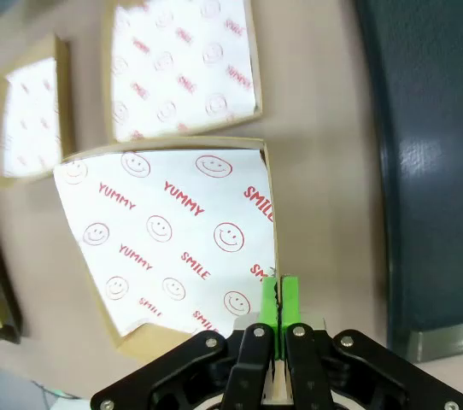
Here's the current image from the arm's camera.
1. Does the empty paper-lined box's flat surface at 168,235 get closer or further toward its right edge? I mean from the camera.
closer
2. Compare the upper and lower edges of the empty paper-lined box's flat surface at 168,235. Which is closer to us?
upper
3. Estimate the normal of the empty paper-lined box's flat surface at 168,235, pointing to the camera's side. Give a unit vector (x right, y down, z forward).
(-0.24, 0.37, -0.90)
